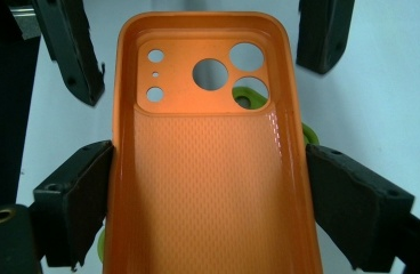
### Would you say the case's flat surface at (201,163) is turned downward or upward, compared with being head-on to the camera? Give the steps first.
Normal (right, down, forward): [0.13, -0.28, -0.95]
Result: up

